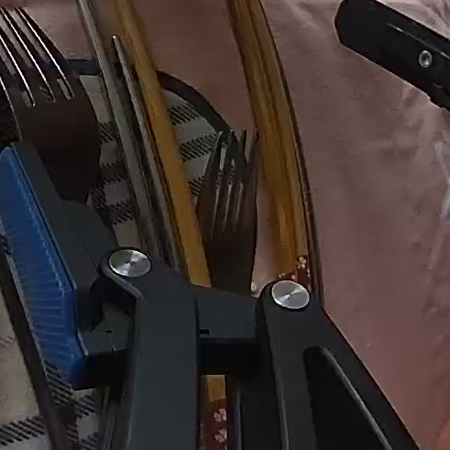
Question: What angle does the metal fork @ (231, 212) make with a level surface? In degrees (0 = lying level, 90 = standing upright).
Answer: 2 degrees

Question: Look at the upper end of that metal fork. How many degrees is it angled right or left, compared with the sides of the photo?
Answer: right by 1 degree

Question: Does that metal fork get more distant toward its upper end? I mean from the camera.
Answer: yep

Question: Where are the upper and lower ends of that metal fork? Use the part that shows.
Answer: (230, 129) and (228, 295)

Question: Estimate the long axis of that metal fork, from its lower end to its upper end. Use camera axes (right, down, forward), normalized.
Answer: (-0.02, -0.97, 0.23)

